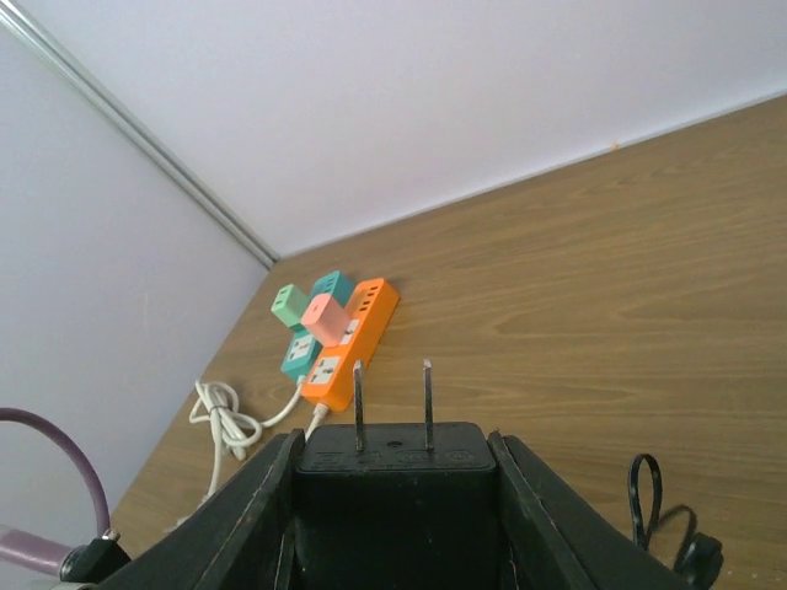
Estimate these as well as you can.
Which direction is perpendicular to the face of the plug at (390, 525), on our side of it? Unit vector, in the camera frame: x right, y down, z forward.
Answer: [-0.01, 0.14, -0.99]
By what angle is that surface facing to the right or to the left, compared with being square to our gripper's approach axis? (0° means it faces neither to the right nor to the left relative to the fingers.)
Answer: 0°
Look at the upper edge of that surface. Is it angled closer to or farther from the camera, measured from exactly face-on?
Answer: Closer to the camera
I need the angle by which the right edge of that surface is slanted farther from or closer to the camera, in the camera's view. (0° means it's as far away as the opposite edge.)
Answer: Closer to the camera by 1°
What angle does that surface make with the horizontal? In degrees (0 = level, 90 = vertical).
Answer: 65°
